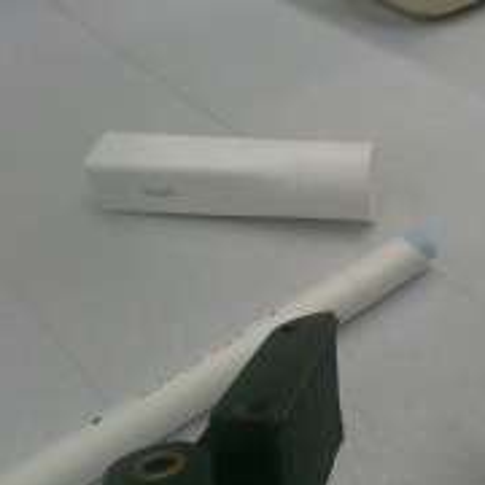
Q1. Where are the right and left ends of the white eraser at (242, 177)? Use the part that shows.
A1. (379, 181) and (85, 173)

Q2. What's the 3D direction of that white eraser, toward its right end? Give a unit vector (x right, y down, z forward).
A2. (0.93, 0.02, -0.36)

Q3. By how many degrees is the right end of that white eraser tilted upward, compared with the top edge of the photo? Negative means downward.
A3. -2

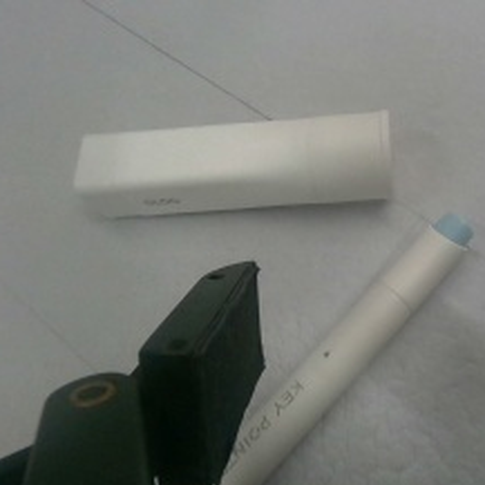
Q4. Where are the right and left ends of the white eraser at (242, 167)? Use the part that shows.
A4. (390, 153) and (73, 182)

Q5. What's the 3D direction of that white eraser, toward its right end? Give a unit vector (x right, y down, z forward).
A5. (0.95, -0.08, -0.30)

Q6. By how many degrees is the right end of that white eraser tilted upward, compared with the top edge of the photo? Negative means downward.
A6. 5

